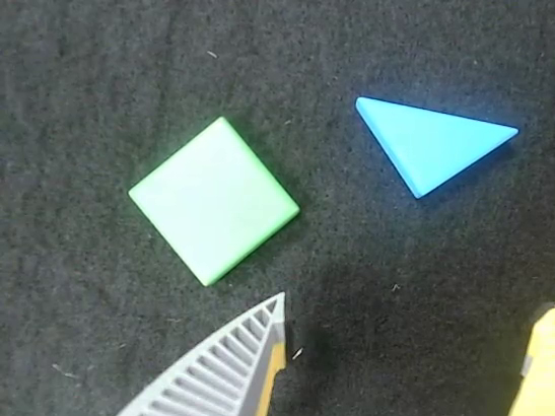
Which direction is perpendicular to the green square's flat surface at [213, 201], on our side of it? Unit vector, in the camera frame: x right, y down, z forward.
(-0.06, -0.09, -0.99)

